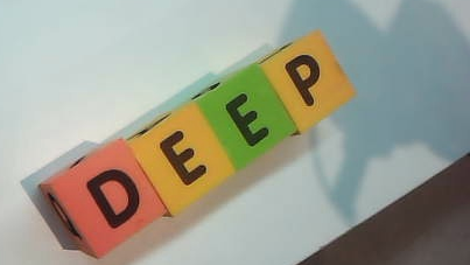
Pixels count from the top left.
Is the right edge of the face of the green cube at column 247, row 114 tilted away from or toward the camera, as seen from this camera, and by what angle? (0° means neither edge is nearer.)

Away from the camera by 29 deg.

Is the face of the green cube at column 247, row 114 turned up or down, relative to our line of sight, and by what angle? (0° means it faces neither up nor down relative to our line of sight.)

Up by 9 deg.

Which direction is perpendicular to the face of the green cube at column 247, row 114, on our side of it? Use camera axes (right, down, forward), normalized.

[0.47, -0.10, -0.88]

